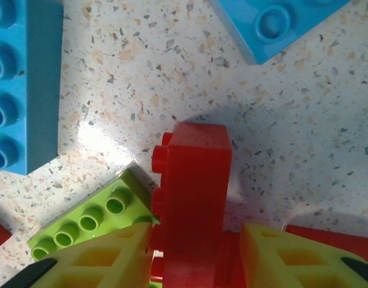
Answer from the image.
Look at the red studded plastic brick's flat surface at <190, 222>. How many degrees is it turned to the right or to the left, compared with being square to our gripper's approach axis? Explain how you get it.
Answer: Normal (right, down, forward): (-0.11, 0.31, -0.94)
Fingers: (0.04, -0.43, 0.90)
Result: 4 degrees left
